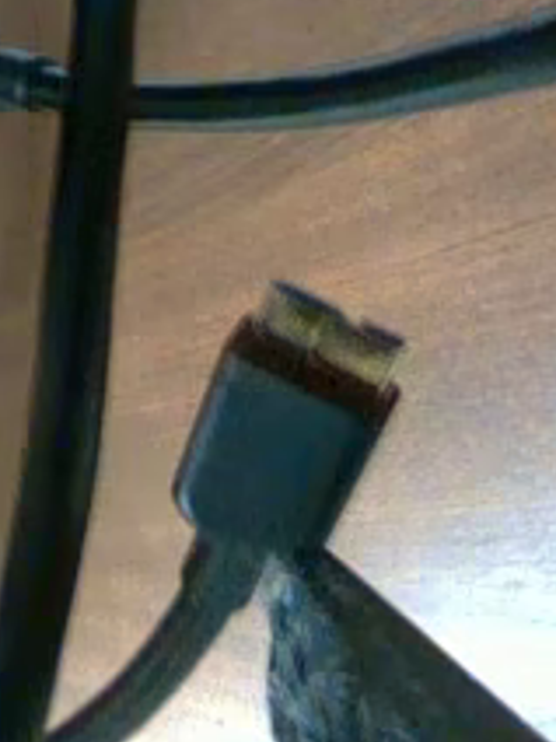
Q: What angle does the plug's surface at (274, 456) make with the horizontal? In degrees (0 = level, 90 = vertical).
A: 47°.
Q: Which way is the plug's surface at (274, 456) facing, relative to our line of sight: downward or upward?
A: Downward.
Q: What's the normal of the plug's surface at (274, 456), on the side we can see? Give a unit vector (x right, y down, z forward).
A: [-0.14, 0.42, -0.90]
